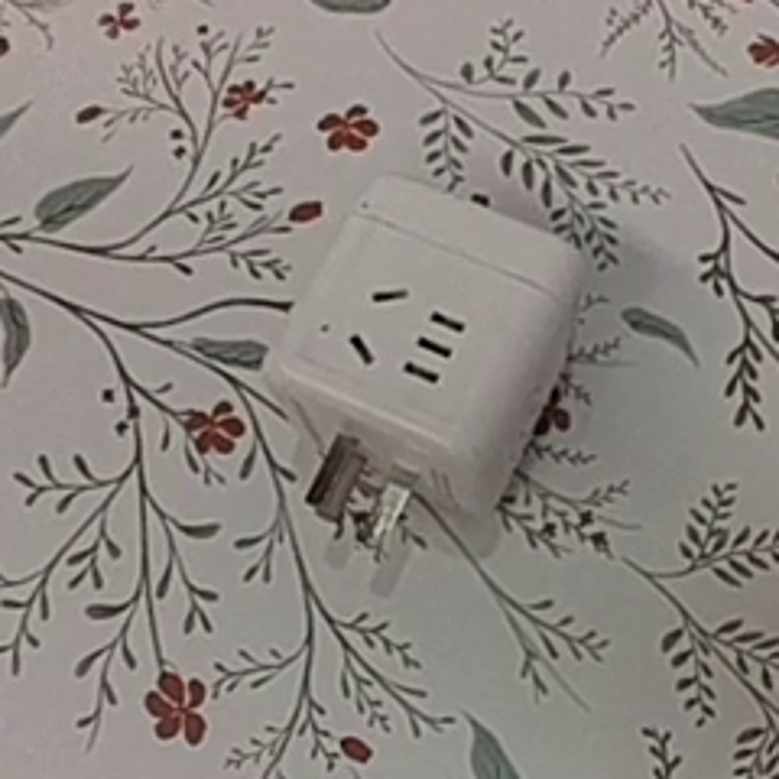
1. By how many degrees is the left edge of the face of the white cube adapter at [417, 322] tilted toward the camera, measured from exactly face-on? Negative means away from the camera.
-5
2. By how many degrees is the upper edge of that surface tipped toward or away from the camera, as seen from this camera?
21° away
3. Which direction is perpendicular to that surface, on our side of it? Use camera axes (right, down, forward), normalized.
(-0.11, -0.30, -0.95)
